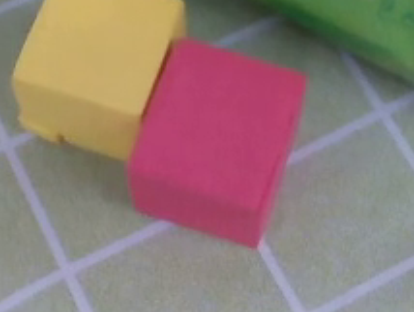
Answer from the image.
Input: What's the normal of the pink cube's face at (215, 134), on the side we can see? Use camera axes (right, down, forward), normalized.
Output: x=-0.03, y=-0.34, z=-0.94
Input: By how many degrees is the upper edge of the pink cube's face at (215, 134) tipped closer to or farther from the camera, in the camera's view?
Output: 21 degrees farther.
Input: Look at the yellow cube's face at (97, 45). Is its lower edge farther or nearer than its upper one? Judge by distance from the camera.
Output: Nearer.
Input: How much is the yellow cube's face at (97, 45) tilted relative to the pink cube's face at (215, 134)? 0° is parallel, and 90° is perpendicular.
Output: 2 degrees.
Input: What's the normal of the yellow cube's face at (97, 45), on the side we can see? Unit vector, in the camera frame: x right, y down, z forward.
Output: x=-0.01, y=-0.36, z=-0.93
